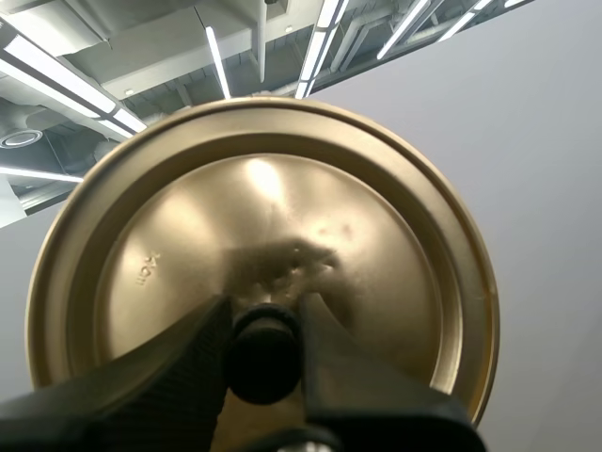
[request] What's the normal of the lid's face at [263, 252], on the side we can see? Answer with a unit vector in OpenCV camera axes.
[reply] x=0.05, y=-0.05, z=-1.00
